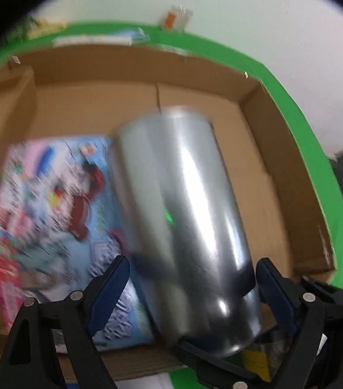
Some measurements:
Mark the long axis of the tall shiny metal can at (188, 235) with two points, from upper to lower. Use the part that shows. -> (156, 111) and (223, 356)
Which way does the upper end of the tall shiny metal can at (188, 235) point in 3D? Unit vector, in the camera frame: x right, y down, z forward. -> [-0.25, -0.95, 0.19]
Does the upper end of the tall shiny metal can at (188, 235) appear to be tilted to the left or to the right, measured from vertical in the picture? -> Left
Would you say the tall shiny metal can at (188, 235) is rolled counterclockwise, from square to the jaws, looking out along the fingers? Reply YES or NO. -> YES
